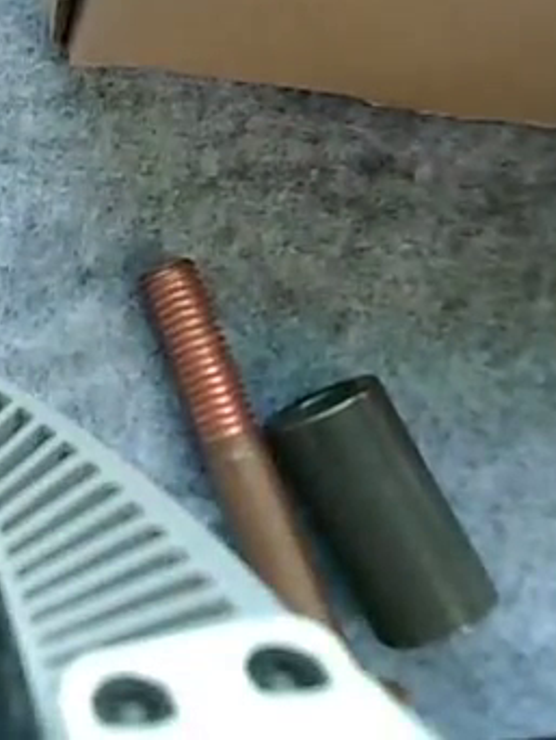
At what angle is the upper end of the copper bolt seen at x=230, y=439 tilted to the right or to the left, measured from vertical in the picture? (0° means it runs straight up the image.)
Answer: 22° left
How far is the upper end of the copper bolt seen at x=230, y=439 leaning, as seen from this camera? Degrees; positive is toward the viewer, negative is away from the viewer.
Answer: 5
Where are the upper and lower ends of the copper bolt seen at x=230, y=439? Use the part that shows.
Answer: x=161, y=264 and x=308, y=636
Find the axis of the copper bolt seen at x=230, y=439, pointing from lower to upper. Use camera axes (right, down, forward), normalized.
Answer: x=-0.35, y=-0.94, z=-0.04
